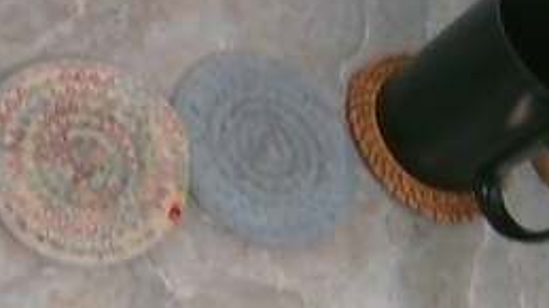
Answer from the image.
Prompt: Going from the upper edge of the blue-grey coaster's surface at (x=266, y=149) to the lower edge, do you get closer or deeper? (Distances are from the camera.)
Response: closer

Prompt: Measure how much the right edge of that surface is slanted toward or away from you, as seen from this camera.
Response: away from me by 31°

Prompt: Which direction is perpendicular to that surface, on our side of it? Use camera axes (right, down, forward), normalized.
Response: (0.47, -0.42, -0.77)

